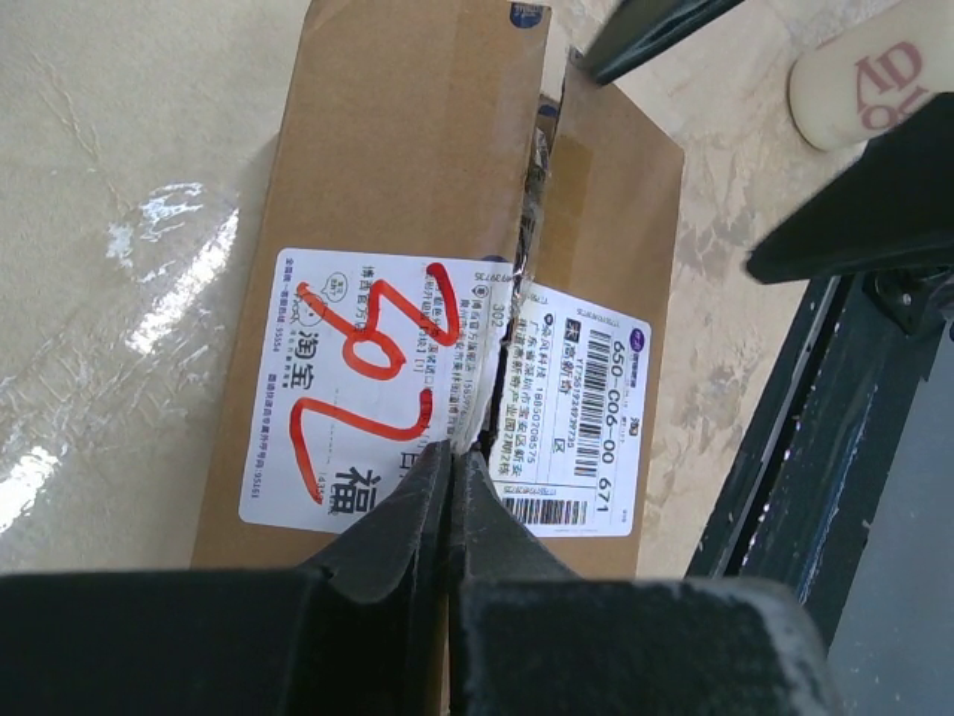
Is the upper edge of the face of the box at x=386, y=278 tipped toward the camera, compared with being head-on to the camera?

No

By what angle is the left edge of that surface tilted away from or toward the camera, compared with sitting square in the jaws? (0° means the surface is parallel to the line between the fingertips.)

7° away

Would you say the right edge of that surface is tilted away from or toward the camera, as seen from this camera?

Toward

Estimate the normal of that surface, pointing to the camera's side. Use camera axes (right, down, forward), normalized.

(-0.12, -0.15, -0.98)

